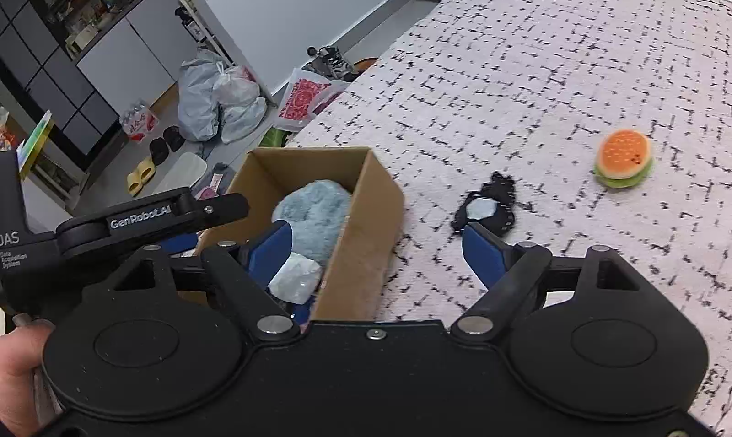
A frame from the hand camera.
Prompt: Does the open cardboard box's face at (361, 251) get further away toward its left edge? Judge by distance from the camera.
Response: No

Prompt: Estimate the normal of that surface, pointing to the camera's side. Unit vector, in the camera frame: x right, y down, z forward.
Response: (0.85, 0.05, -0.52)

